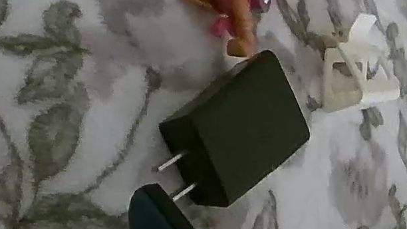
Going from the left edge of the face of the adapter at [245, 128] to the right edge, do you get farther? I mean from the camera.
yes
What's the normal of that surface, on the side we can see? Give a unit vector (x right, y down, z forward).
(0.50, -0.15, -0.86)
